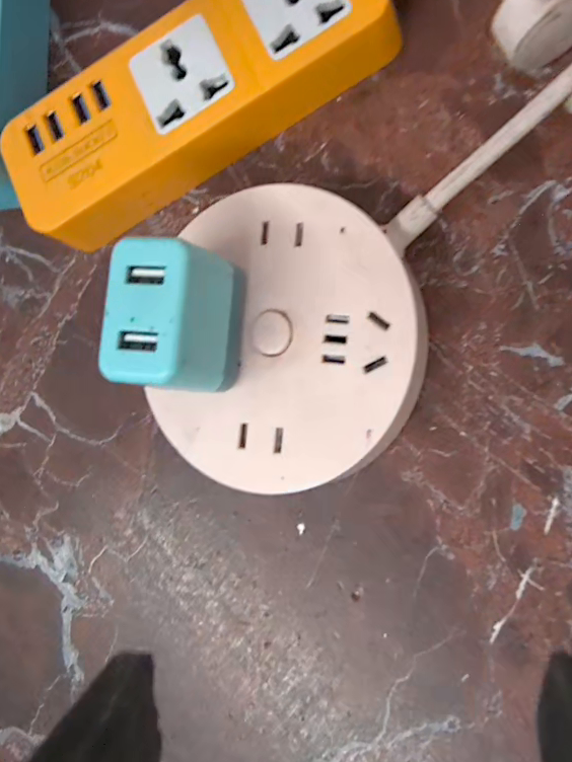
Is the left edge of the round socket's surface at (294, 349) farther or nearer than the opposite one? farther
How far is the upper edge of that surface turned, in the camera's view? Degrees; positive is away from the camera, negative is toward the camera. 5
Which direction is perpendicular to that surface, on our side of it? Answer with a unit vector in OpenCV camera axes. [-0.30, -0.05, -0.95]
